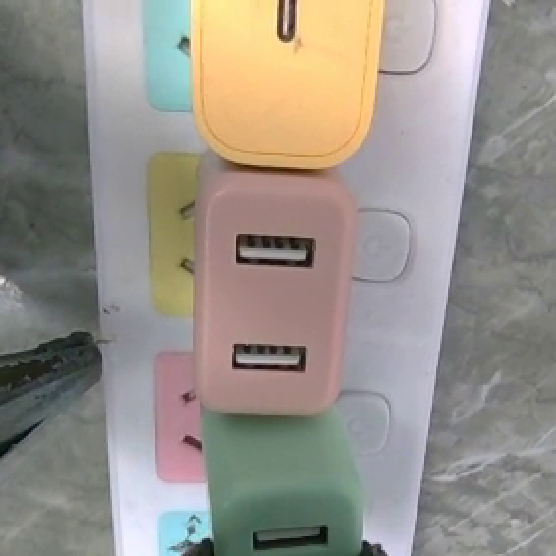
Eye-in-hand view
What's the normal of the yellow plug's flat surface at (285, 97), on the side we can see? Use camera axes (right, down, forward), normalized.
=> [0.06, 0.21, -0.98]
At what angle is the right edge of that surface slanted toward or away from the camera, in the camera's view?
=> away from the camera by 4 degrees
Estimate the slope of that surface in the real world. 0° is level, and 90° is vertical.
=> 2 degrees
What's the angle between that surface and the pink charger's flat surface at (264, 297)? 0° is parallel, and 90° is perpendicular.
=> 2 degrees
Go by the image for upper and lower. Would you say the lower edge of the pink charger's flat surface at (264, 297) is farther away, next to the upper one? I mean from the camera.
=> yes
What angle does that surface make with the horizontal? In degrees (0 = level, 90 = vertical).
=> 0 degrees
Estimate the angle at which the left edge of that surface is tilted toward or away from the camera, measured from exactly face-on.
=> toward the camera by 2 degrees
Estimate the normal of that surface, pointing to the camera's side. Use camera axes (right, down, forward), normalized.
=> [0.05, 0.24, -0.97]
